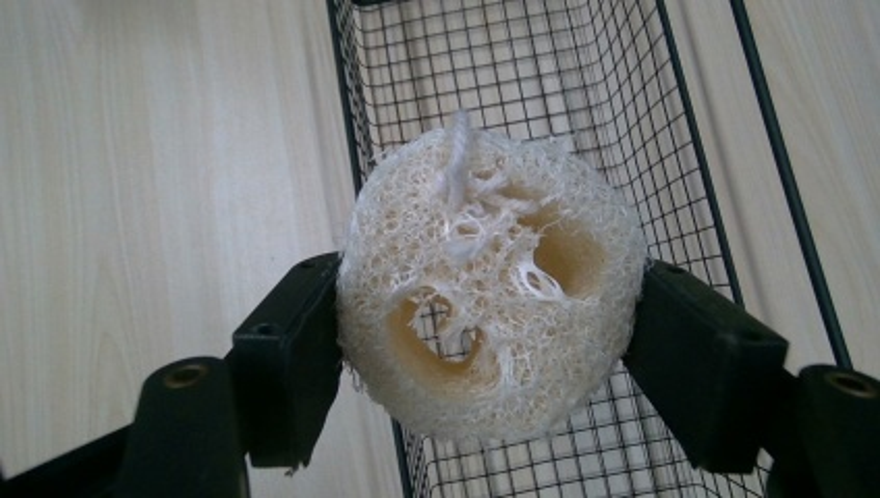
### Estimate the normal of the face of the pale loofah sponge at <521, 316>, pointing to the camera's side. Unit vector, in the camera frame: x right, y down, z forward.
(0.03, 0.05, -1.00)

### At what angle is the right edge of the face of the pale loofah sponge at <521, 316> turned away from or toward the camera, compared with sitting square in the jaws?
away from the camera by 2°

